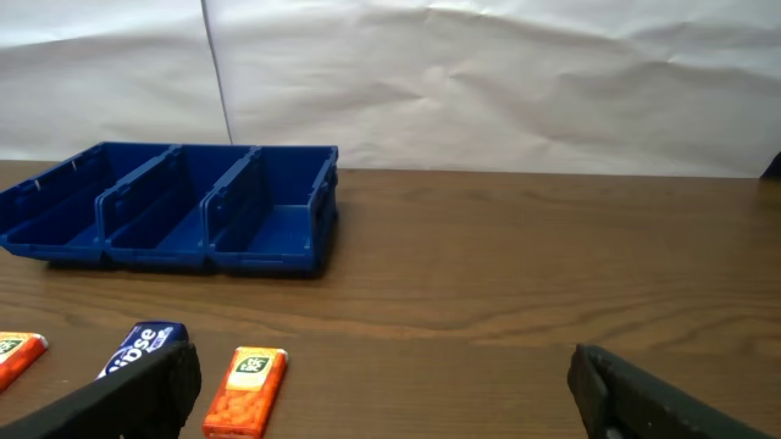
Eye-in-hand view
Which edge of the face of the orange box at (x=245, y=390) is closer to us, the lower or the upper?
lower
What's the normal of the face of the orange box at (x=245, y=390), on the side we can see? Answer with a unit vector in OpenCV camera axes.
x=-0.01, y=-0.86, z=-0.50
